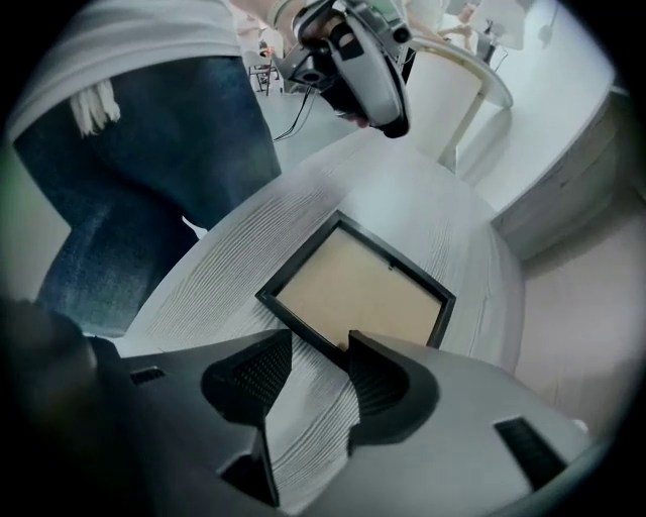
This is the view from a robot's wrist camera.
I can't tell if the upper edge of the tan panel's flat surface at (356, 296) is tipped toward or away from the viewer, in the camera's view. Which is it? Away.
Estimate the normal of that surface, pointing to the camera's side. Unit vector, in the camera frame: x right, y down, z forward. [0.05, -0.40, -0.91]
